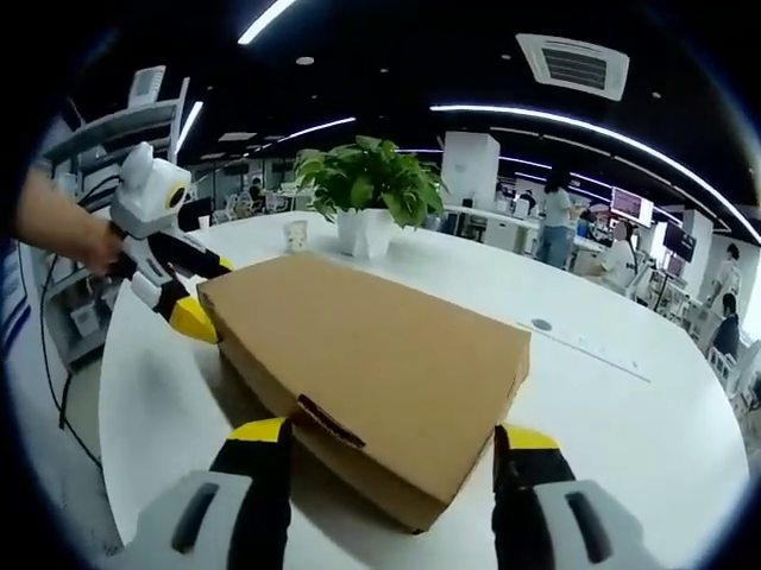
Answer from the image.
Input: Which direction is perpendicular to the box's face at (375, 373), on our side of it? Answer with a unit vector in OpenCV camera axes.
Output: (0.03, -0.91, -0.41)
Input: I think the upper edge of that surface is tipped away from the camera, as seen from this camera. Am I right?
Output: yep
